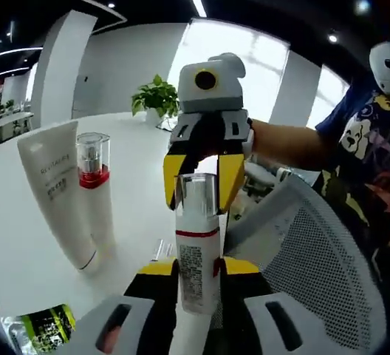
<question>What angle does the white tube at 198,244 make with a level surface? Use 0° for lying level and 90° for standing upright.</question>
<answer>54°</answer>
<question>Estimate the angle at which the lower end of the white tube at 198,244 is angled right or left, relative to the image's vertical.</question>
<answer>2° right</answer>
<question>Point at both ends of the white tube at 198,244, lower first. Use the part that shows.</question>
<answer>200,314 and 196,173</answer>
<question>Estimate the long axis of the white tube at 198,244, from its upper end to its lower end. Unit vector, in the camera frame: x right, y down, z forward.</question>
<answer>[0.03, 1.00, -0.10]</answer>
